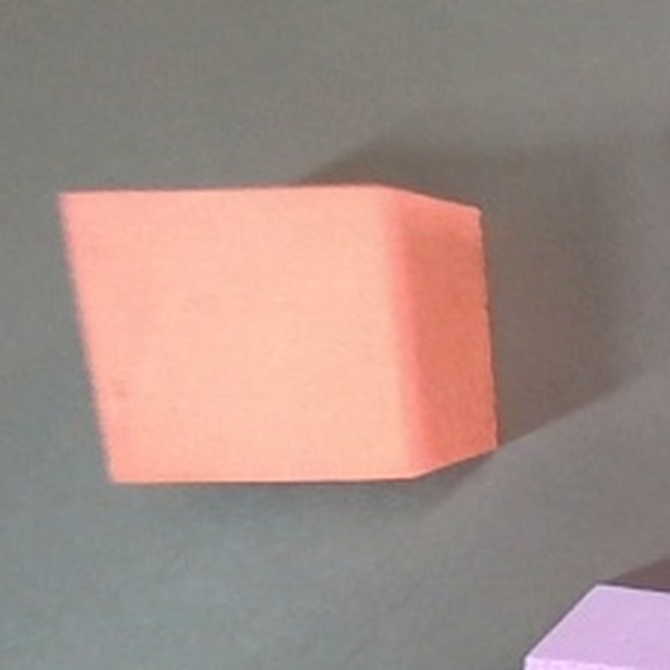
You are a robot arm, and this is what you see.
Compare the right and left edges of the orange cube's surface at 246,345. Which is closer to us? the right edge
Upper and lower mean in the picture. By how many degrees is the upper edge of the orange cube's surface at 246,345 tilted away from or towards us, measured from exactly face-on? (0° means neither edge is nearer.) towards us by 5 deg
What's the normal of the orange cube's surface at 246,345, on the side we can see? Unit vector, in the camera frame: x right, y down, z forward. x=-0.42, y=0.06, z=-0.91
